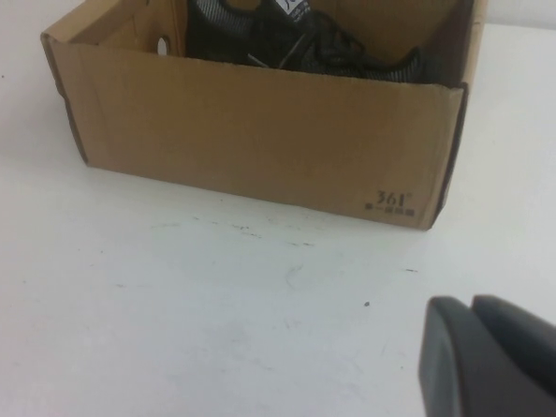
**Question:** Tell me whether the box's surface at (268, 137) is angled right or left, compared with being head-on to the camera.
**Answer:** Left

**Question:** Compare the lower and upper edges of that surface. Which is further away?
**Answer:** Lower

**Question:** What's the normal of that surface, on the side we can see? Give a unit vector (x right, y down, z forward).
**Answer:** x=-0.32, y=0.65, z=-0.69

